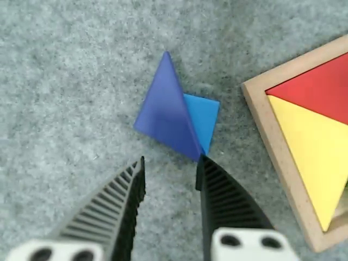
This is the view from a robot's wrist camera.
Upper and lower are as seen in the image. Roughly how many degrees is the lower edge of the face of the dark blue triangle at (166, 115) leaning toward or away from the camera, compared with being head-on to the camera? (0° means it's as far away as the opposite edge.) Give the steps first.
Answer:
Normal (right, down, forward): (-0.12, 0.11, -0.99)
Result: 3 degrees away from the camera
